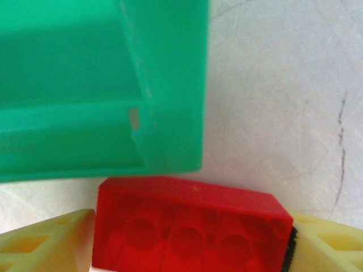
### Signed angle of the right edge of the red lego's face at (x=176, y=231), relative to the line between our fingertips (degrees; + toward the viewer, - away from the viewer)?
3

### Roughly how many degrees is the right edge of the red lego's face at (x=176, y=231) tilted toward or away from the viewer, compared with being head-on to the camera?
5° toward the viewer.

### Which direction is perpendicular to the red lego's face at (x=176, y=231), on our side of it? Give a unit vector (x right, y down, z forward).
(-0.05, 0.06, -1.00)

